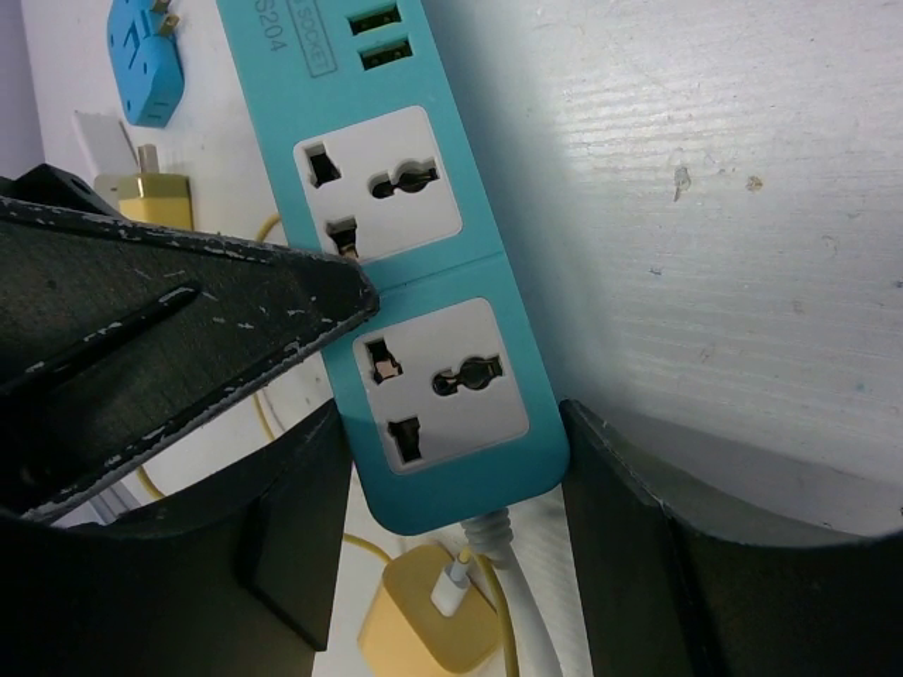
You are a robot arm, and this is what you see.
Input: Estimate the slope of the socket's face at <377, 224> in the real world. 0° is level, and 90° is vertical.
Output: 44°
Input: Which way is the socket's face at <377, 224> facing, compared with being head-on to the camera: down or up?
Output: up
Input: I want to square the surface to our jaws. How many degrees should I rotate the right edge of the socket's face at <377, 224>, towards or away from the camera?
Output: turn it 2° away from the camera
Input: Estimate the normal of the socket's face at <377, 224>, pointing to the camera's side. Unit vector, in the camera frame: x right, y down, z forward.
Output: [-0.06, -0.11, -0.99]
